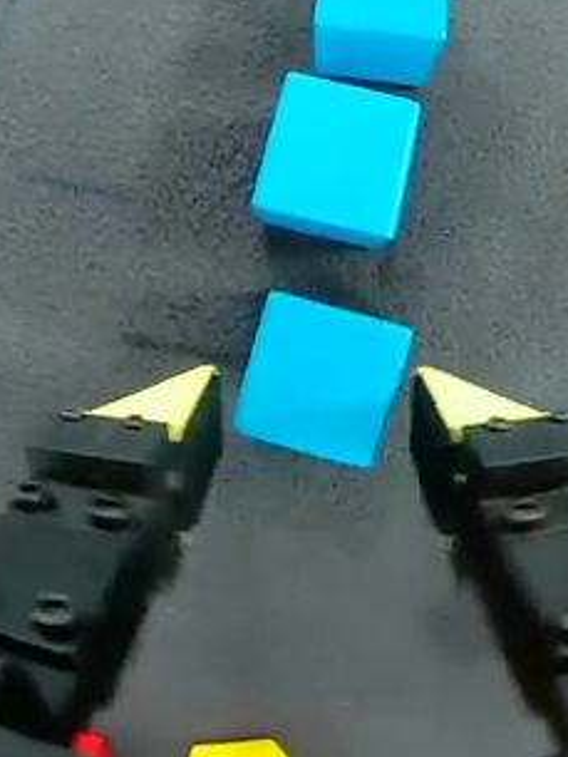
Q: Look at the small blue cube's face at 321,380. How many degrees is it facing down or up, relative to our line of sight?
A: 10° down.
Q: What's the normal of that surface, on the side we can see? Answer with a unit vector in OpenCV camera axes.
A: x=-0.07, y=0.16, z=-0.98
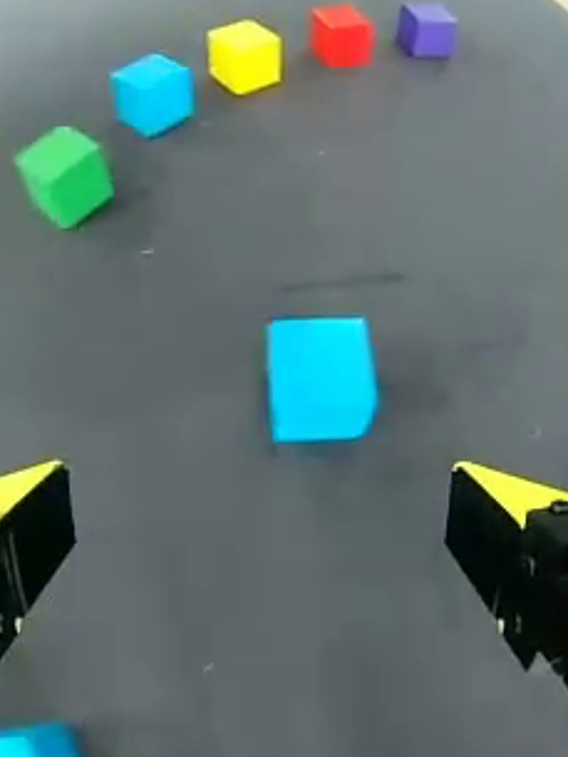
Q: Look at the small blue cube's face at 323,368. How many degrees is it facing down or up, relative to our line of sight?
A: 26° up.
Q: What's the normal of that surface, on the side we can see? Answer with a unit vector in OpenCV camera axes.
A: x=0.03, y=-0.42, z=-0.91
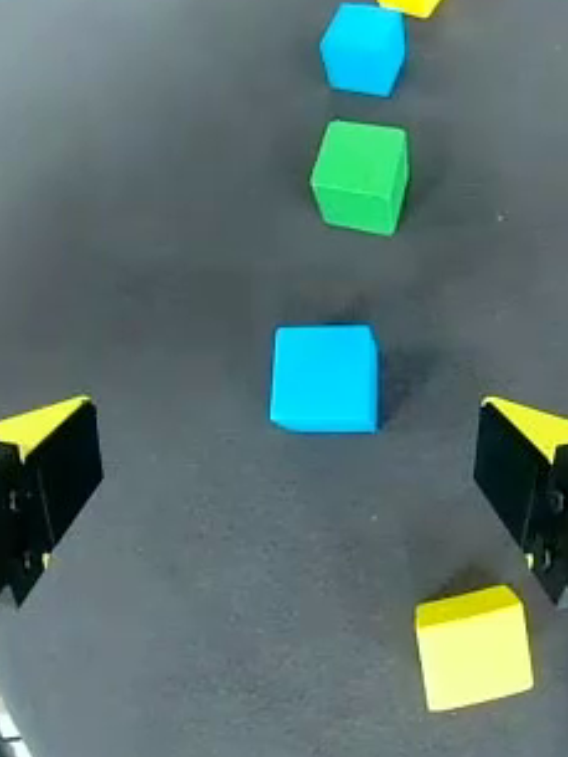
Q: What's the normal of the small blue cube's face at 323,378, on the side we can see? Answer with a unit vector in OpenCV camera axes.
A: x=-0.25, y=-0.18, z=-0.95
